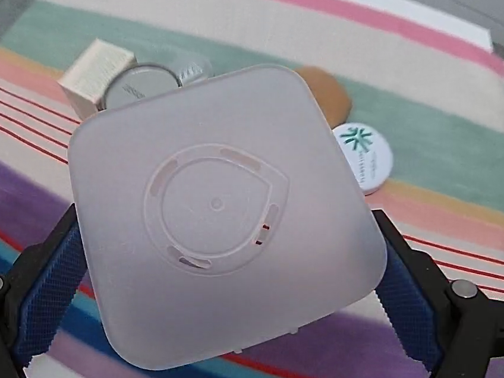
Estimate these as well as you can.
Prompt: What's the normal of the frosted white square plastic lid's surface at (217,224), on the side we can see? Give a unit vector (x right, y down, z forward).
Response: x=0.05, y=-0.24, z=-0.97

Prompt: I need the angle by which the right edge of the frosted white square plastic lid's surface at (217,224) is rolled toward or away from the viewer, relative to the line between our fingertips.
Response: Toward the viewer by 2°.

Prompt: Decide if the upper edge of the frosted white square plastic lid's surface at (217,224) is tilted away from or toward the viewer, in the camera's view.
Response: Away from the viewer.

